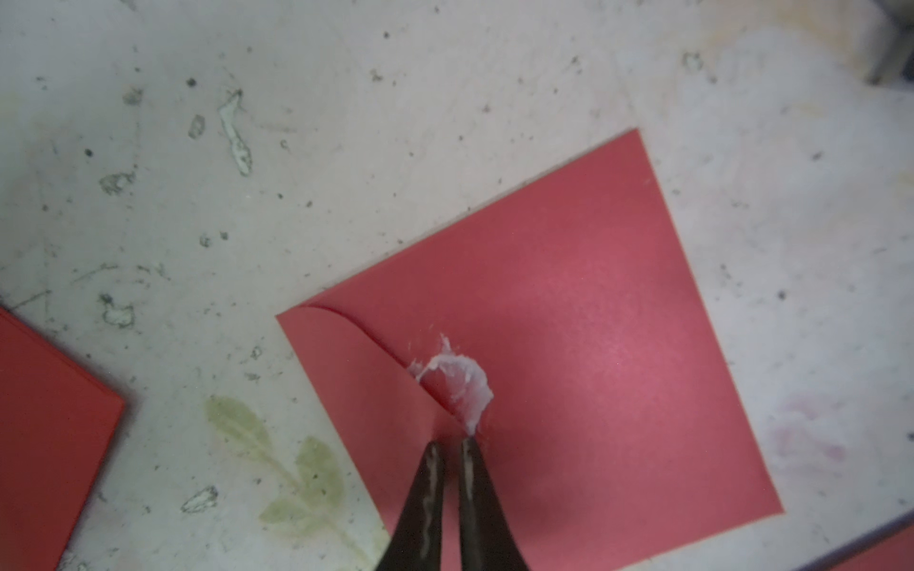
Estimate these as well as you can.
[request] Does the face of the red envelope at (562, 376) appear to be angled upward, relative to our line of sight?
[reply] no
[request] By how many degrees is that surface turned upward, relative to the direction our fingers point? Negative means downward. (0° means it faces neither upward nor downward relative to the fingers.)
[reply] 20
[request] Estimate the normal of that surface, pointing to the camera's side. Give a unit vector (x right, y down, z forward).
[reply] (-0.05, 0.14, -0.99)
